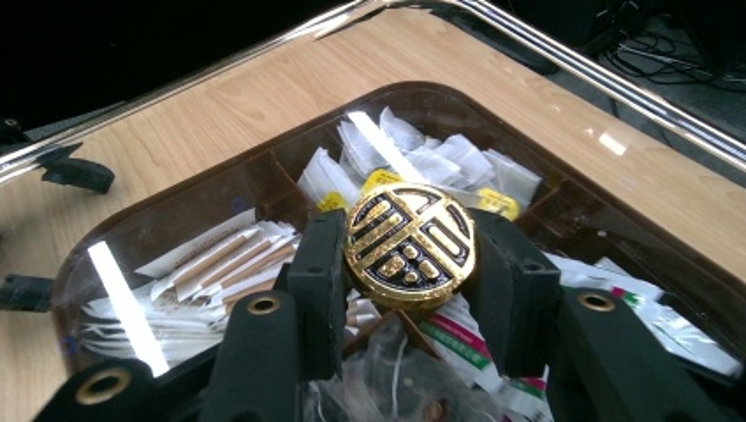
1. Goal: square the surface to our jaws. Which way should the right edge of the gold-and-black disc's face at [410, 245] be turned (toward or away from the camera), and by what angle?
turn it away from the camera by 5 deg
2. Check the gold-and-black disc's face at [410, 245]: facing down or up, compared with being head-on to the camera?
up
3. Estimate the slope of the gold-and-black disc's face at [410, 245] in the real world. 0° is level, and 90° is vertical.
5 deg
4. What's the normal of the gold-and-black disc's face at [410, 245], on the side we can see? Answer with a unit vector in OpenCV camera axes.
(-0.07, -0.54, -0.84)
